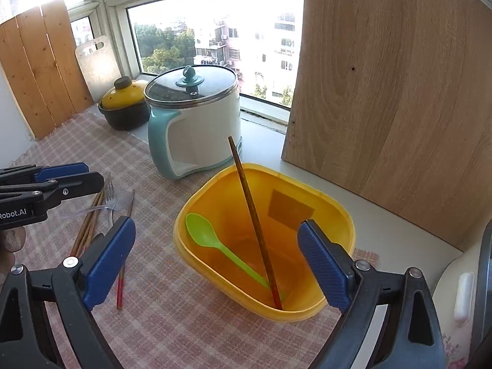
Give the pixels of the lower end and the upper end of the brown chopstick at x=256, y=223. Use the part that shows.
x=279, y=310 and x=229, y=136

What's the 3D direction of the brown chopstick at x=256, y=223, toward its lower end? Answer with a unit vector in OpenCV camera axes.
(0.29, 0.94, 0.17)

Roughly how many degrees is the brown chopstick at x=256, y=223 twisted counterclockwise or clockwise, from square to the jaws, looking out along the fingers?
18 deg CCW

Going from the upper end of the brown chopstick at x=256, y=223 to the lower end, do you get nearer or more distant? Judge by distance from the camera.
more distant

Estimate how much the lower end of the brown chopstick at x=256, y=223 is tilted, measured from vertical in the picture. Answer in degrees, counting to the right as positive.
16

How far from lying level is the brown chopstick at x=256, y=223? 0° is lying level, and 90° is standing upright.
46 deg

